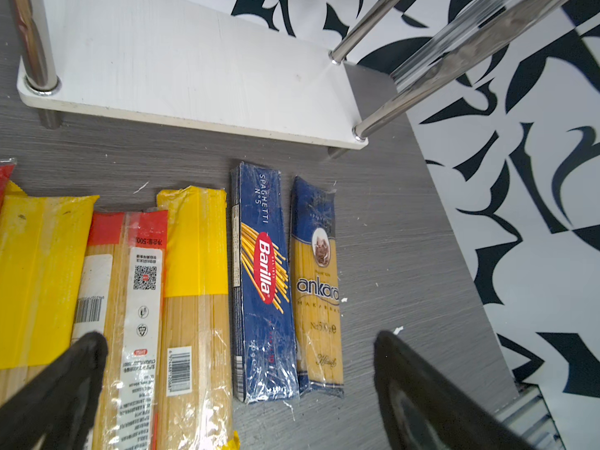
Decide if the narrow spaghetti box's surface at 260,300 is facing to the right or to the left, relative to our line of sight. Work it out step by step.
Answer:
Normal (right, down, forward): x=0.60, y=-0.30, z=-0.75
Result: To the right
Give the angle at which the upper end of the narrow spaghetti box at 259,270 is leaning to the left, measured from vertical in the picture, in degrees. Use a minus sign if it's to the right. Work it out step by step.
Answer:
Ends: upper 253,162; lower 265,402
Result: 3
